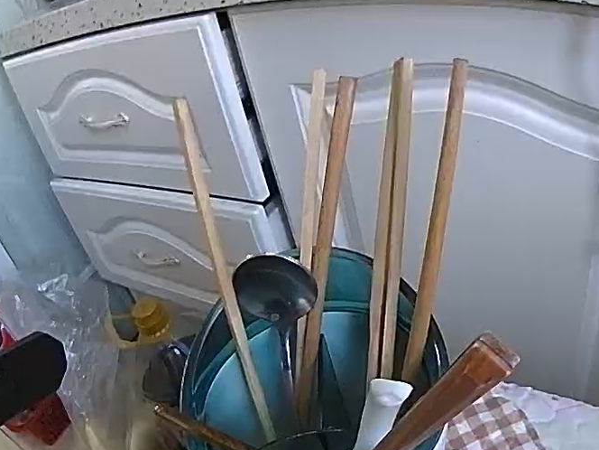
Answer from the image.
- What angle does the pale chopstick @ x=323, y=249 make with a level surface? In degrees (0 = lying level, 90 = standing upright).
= 59°.
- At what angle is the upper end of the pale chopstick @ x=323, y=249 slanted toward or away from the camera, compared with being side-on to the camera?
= Toward by 14°.
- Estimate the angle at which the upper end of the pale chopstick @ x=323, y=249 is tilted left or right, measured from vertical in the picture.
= Right by 8°.
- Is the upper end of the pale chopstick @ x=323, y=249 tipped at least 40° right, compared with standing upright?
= No.
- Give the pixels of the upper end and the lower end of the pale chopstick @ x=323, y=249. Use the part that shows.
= x=349, y=77 and x=302, y=422
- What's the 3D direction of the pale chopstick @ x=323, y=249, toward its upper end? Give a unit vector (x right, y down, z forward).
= [0.12, -0.97, -0.19]
